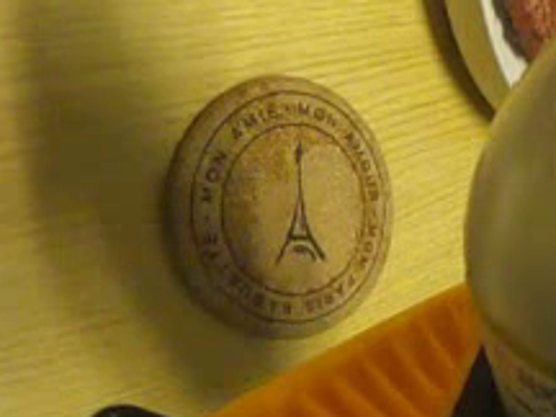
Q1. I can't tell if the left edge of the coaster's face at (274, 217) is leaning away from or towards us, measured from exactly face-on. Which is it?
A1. towards us

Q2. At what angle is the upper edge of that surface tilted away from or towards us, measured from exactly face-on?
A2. 8 deg towards us

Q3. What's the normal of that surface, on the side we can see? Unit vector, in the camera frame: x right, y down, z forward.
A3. x=0.66, y=0.09, z=-0.75

